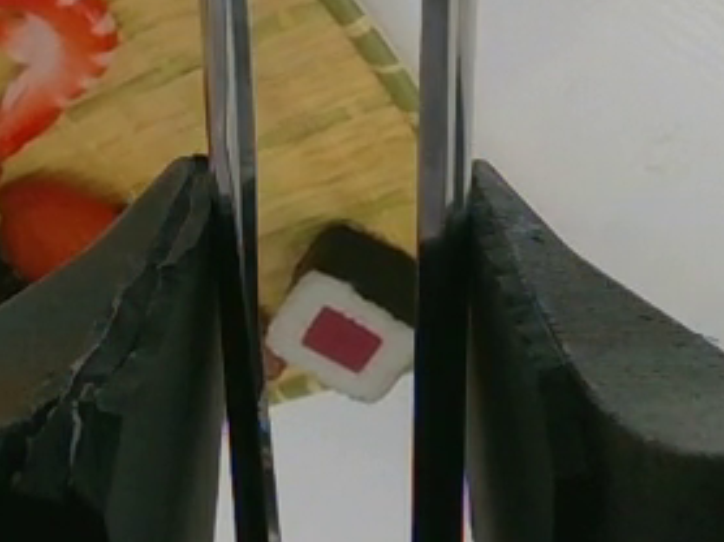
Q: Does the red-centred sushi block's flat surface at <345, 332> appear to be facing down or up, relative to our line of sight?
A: down
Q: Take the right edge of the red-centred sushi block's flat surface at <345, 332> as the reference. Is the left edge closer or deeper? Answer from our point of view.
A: deeper
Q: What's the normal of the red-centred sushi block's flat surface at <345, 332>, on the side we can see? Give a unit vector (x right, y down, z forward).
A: x=-0.28, y=0.64, z=-0.72
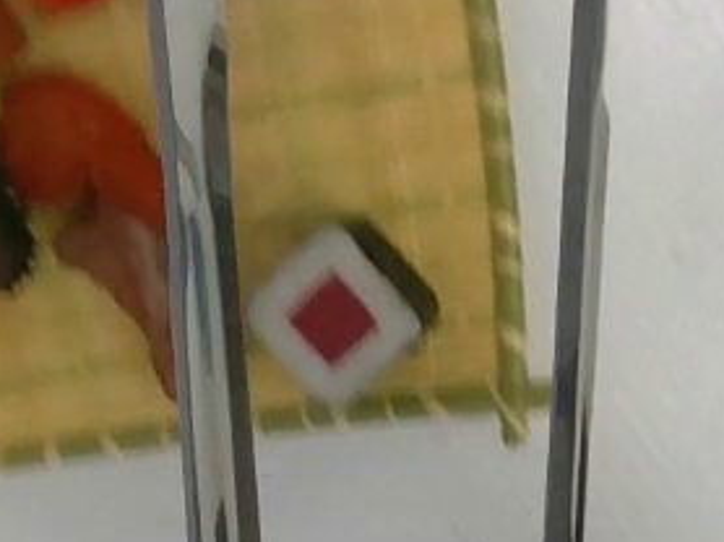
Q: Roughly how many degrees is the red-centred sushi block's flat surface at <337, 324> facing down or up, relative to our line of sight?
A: down by 11 degrees
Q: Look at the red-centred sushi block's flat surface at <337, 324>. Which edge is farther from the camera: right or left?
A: the left edge
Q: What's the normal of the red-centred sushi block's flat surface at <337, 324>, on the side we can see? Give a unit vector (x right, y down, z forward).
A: x=-0.27, y=0.14, z=-0.95
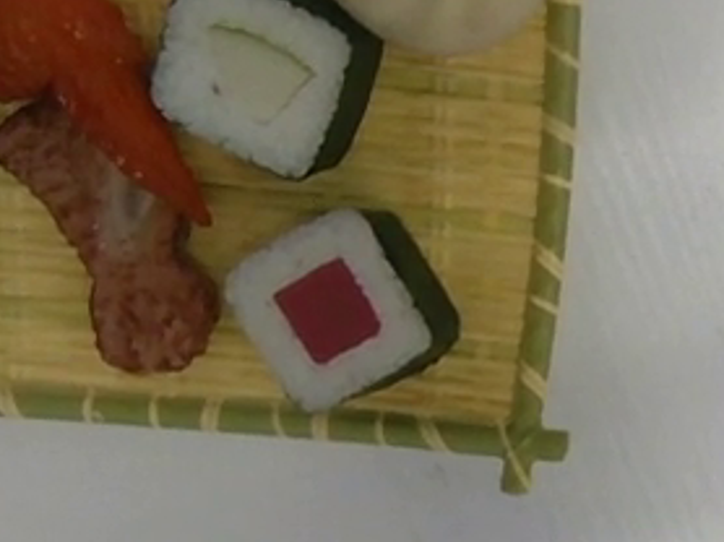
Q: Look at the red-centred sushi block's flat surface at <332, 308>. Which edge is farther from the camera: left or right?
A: the left edge
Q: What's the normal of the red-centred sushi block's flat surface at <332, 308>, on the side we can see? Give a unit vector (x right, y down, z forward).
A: x=-0.33, y=0.03, z=-0.94
